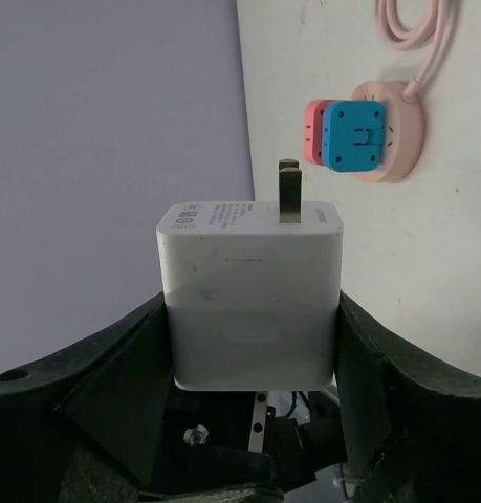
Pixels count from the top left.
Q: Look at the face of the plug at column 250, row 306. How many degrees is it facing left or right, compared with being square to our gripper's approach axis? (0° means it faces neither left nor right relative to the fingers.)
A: 0 degrees
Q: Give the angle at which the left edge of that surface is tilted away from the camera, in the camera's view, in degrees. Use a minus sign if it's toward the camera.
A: 3
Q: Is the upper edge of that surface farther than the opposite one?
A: No
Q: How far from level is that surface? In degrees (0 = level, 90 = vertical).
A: 67 degrees
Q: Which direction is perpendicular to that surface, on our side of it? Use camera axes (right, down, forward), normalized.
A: x=-0.07, y=0.39, z=-0.92
